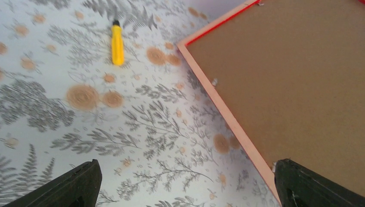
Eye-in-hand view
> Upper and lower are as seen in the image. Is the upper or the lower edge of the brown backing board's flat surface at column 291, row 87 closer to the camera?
the lower edge
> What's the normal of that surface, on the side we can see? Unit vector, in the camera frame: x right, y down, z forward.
(-0.32, -0.37, -0.87)
